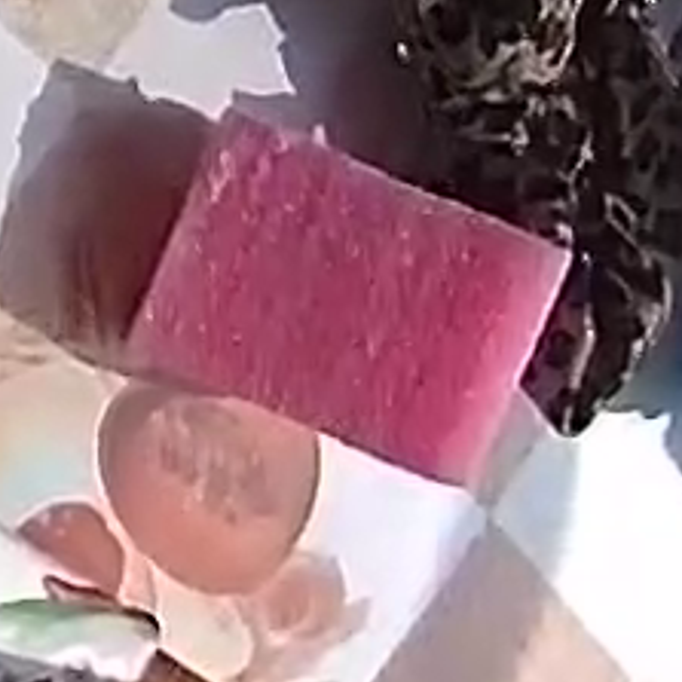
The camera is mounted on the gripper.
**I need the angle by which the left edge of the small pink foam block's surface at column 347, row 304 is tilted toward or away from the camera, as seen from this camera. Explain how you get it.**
Normal (right, down, forward): (0.06, 0.12, -0.99)
Result: 4 degrees toward the camera

